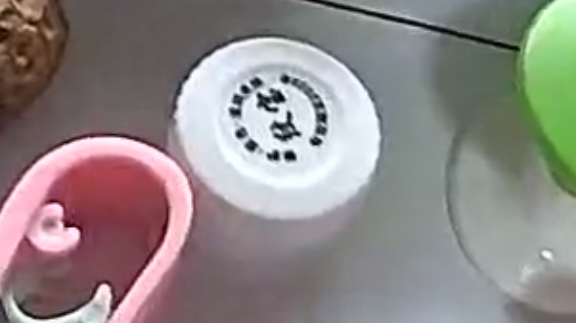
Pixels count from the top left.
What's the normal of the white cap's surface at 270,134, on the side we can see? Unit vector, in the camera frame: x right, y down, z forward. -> (0.21, -0.46, -0.86)
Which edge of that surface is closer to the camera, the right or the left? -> left
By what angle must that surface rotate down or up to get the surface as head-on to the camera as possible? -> turn it 30 deg down
